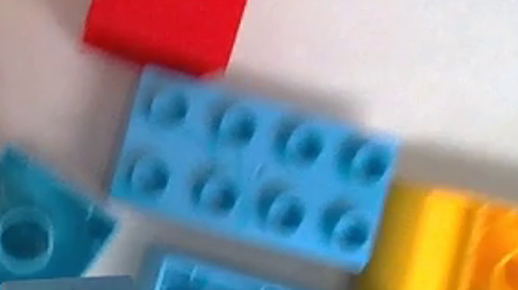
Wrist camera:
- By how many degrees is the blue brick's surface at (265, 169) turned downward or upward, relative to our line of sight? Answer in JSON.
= {"direction": "down", "degrees": 3}
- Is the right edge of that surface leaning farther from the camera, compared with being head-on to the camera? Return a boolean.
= true
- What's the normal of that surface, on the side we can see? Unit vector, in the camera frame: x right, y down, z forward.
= x=0.30, y=0.02, z=-0.95
